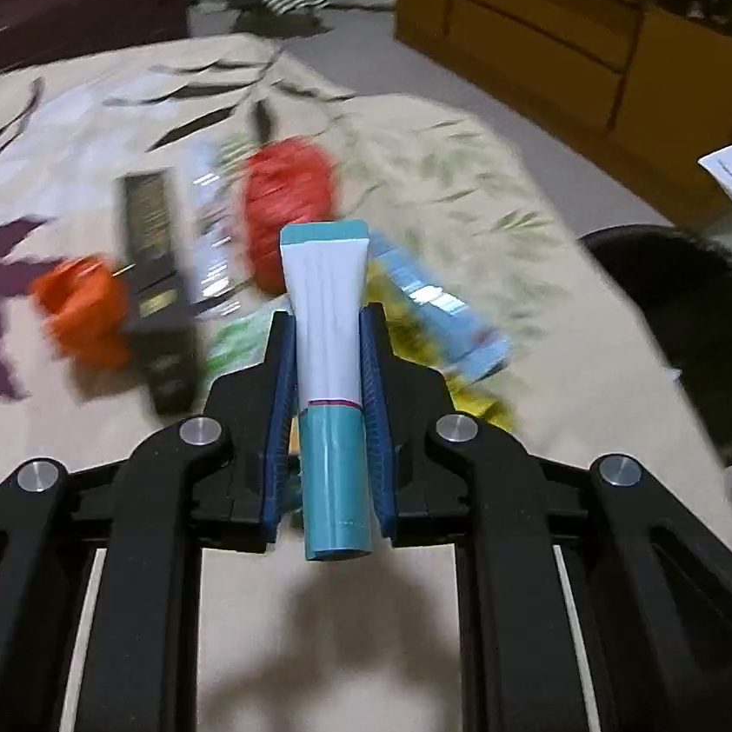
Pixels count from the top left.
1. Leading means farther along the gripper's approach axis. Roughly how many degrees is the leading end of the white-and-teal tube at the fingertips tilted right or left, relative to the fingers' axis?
3° left
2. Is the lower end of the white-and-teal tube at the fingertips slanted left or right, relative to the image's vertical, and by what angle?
4° right
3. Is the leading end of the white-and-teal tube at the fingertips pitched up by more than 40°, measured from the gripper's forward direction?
nope
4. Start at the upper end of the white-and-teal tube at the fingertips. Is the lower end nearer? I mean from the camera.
yep
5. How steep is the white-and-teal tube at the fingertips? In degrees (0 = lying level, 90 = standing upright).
4°
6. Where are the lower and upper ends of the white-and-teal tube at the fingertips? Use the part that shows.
(340, 559) and (319, 222)
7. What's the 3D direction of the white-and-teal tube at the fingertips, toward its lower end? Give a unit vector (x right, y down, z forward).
[0.10, 0.87, -0.49]
